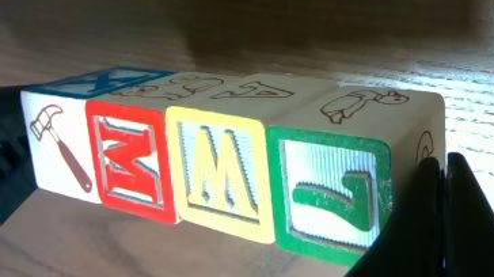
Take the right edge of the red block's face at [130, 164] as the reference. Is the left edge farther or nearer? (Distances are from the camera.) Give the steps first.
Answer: Normal (right, down, forward): [-0.70, 0.31, -0.65]
Result: Farther.
